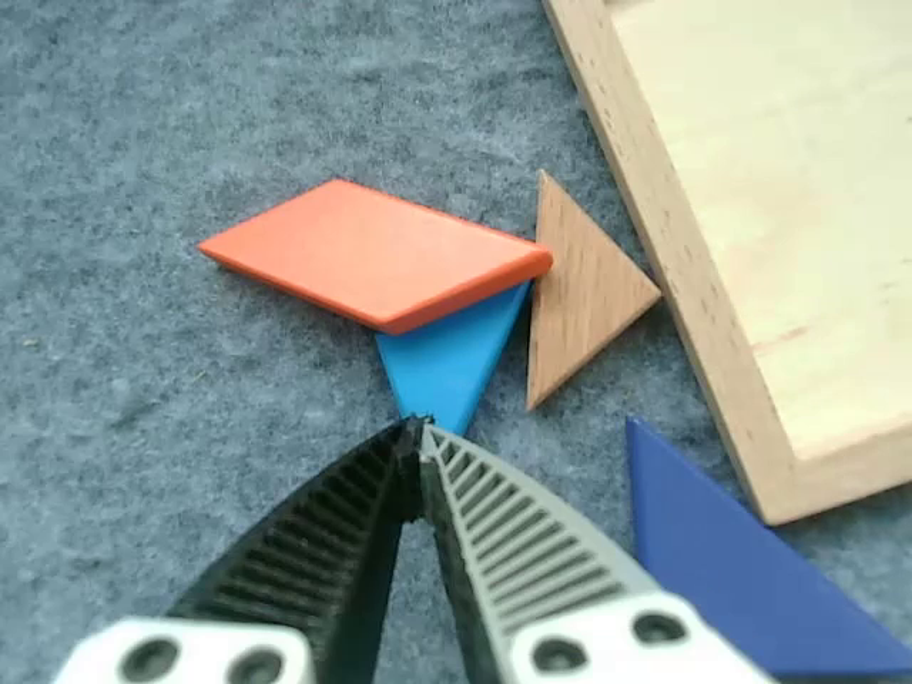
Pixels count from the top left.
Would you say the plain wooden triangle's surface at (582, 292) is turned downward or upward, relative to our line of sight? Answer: up
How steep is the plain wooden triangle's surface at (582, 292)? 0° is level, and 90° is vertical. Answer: 1°
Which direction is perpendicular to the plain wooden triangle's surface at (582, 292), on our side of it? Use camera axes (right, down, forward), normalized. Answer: [-0.18, -0.08, -0.98]
